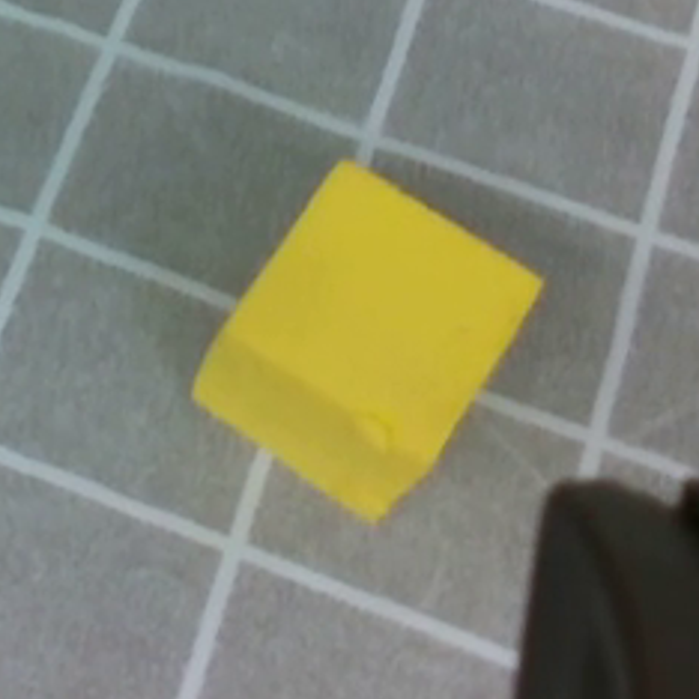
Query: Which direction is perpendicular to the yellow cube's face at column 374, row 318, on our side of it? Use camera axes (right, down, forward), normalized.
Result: (0.21, -0.31, -0.93)
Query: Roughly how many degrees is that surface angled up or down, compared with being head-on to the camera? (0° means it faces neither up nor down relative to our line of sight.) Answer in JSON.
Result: {"direction": "up", "degrees": 20}
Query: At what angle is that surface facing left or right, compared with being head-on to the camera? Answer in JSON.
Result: {"direction": "right", "degrees": 14}
